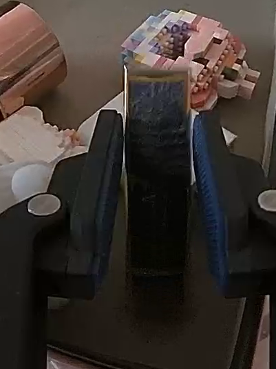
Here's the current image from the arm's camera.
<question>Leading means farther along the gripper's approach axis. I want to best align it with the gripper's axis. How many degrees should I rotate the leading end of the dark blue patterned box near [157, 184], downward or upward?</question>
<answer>turn it 67 degrees down</answer>
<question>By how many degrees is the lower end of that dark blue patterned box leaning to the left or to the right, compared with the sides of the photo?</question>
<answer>1 degree right</answer>
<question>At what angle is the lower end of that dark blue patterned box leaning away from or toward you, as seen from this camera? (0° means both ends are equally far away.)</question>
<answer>15 degrees away</answer>
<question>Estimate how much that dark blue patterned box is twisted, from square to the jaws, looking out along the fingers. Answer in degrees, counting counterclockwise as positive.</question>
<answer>2</answer>
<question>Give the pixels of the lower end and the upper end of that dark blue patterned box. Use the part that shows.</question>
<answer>[159, 302] and [154, 64]</answer>
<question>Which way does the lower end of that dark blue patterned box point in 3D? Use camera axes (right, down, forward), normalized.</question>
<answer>(0.02, 0.97, 0.25)</answer>
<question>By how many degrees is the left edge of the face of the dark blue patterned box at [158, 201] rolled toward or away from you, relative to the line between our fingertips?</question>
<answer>2 degrees toward</answer>
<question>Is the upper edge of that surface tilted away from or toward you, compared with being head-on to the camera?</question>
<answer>toward</answer>
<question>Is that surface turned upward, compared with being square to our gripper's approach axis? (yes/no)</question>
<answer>yes</answer>
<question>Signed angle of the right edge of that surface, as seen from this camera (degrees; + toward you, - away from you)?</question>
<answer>-3</answer>
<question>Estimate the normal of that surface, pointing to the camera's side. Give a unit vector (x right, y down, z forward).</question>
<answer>(0.01, 0.26, -0.97)</answer>
